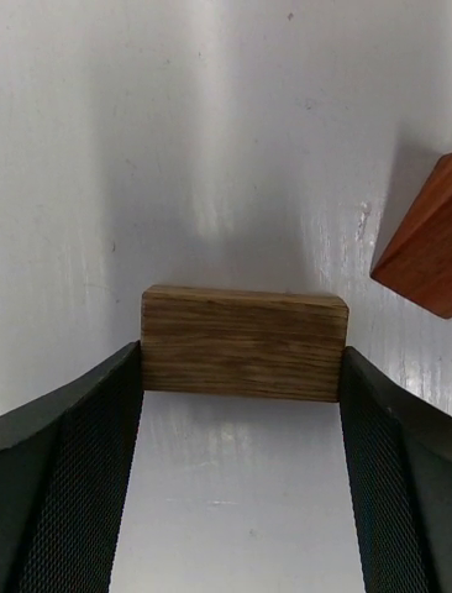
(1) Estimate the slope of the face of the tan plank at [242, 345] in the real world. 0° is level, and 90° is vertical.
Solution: 2 degrees
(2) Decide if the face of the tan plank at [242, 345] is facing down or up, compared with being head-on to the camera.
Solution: down
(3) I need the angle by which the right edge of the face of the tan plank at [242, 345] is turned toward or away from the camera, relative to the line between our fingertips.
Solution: 0 degrees
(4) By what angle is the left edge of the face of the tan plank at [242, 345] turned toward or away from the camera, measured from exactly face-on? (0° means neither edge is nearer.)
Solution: 3 degrees away
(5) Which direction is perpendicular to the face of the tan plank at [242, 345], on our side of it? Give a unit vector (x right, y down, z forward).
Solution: [-0.09, 0.17, -0.98]
